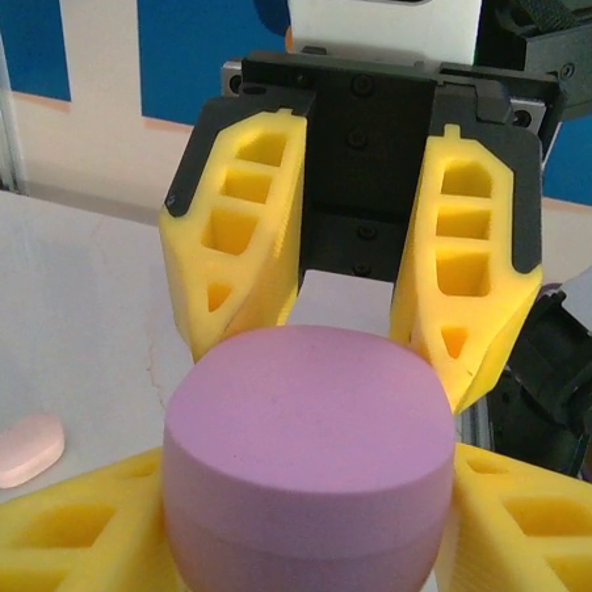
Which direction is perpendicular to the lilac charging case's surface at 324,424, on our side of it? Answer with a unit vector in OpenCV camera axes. x=0.06, y=-0.91, z=-0.41
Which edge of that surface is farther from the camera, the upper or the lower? Upper
